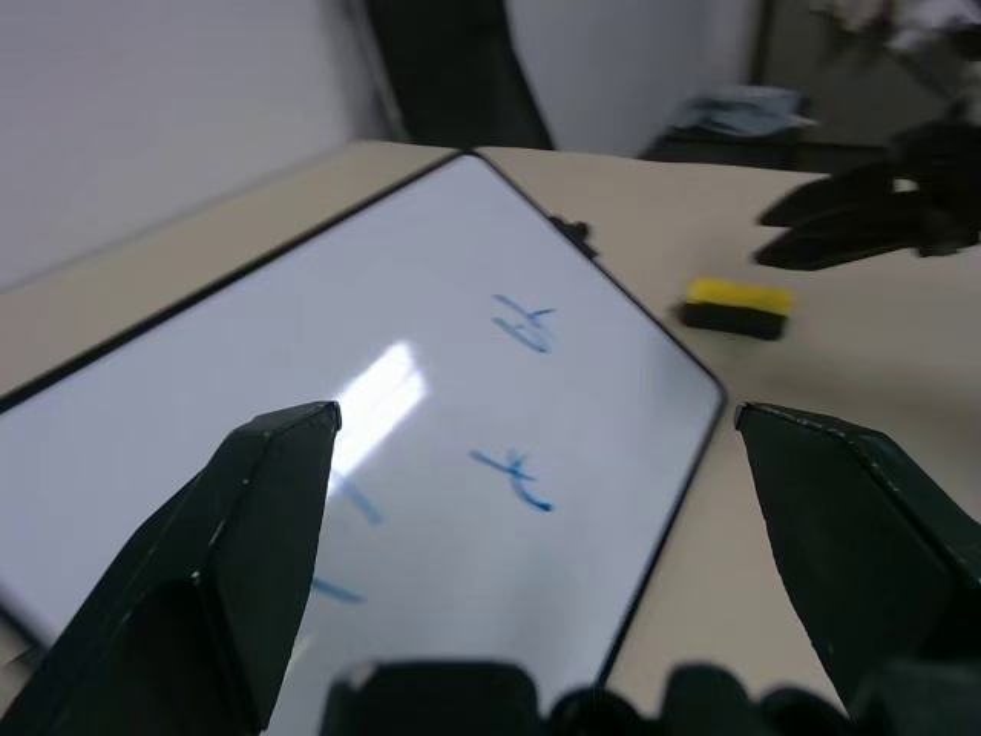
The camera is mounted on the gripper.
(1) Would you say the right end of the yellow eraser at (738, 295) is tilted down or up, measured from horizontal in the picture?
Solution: down
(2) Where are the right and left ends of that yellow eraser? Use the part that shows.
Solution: (792, 303) and (688, 288)
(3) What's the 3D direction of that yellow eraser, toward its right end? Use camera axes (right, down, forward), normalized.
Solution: (0.89, 0.20, -0.42)
